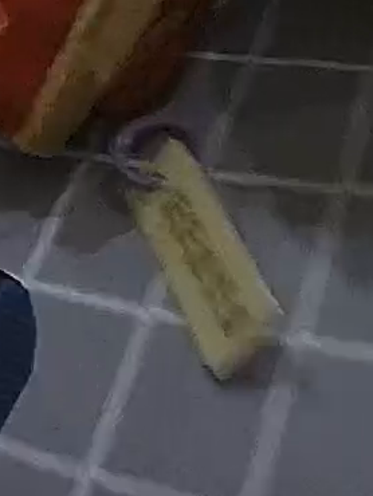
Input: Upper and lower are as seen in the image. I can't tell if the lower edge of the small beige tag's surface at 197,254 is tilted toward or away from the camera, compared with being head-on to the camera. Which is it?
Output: Toward
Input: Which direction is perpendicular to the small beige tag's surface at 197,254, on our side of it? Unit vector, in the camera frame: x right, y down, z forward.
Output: [-0.35, -0.54, -0.77]
